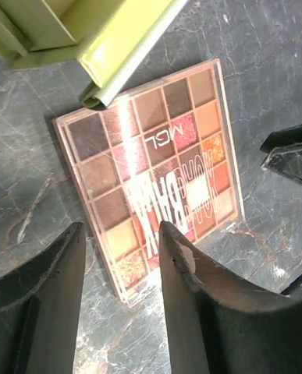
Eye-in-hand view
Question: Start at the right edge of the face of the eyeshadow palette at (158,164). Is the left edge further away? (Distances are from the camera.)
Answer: Nope

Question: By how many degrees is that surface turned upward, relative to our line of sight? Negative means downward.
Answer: -9

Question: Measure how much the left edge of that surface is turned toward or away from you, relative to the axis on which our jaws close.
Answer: 33° toward me

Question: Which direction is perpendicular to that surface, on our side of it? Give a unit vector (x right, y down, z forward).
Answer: (0.61, 0.17, -0.78)

